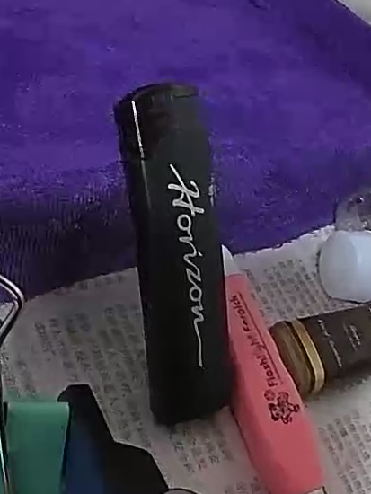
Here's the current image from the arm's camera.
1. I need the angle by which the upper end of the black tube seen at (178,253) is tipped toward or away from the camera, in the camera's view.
Toward by 7 degrees.
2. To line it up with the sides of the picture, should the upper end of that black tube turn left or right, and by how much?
Turn it right by 7 degrees.
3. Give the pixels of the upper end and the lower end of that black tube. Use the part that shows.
(152,84) and (192,423)
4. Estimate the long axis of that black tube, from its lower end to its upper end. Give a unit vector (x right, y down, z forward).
x=-0.12, y=-0.99, z=-0.10
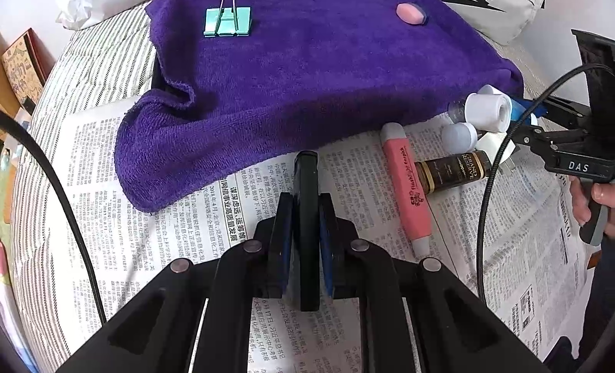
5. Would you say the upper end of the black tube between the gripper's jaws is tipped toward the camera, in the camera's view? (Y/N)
N
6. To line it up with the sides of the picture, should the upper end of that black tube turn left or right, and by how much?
Turn it right by 2 degrees.
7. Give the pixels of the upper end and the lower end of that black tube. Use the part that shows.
(304,150) and (311,311)
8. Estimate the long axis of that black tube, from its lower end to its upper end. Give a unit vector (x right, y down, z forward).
x=-0.04, y=-0.90, z=0.43
